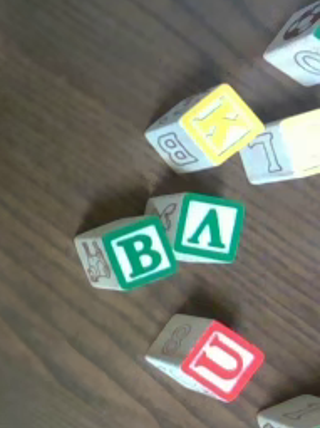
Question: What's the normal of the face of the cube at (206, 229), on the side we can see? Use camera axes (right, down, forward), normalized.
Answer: (0.49, -0.06, -0.87)

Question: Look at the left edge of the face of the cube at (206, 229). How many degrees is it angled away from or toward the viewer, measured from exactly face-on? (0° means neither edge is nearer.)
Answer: 33 deg toward

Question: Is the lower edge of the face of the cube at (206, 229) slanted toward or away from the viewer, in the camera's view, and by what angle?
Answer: 3 deg toward

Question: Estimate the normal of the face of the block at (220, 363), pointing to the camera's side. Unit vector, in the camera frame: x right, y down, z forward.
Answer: (0.49, -0.07, -0.87)

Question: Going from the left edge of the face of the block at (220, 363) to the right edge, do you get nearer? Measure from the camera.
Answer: Nope

